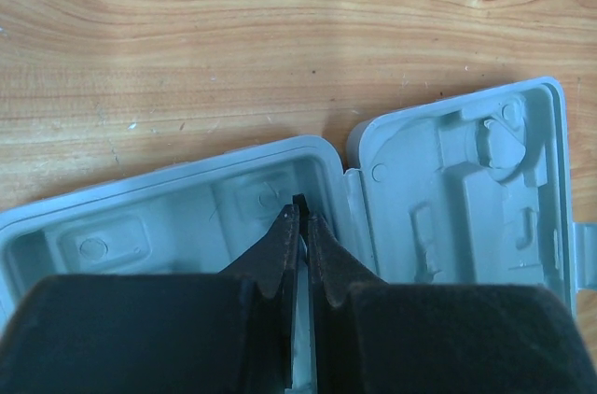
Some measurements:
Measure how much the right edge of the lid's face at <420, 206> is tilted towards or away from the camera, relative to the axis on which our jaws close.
Away by 16 degrees
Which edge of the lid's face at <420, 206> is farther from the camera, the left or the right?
Right
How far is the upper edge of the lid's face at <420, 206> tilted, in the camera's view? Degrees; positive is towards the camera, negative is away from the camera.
13
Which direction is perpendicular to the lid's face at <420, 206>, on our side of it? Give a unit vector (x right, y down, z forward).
x=0.24, y=0.17, z=-0.96
